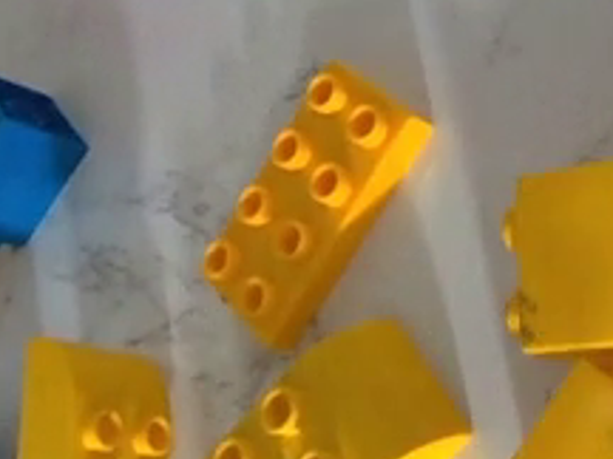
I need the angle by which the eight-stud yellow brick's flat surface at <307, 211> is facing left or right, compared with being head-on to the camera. left by 38°
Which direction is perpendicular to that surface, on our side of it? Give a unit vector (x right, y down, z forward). (-0.60, -0.19, -0.77)
